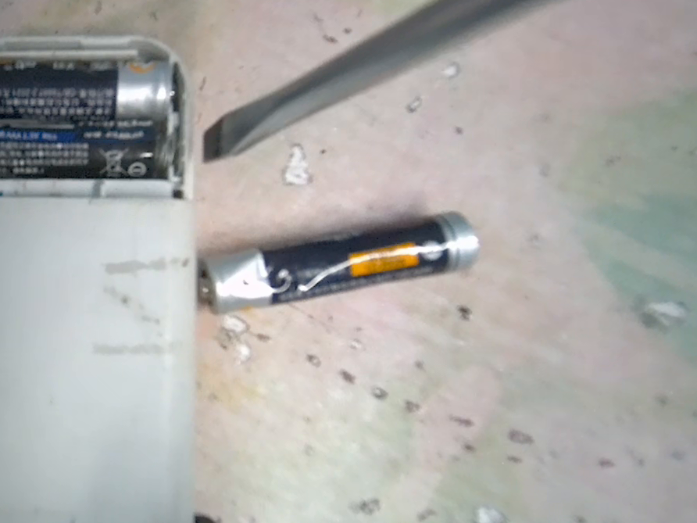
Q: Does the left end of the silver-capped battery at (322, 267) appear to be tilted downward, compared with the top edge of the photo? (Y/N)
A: Y
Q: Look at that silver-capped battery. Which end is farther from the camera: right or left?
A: Right
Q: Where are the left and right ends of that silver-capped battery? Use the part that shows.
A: (198, 292) and (478, 236)
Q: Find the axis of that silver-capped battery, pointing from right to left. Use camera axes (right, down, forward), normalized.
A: x=-0.89, y=0.21, z=-0.40
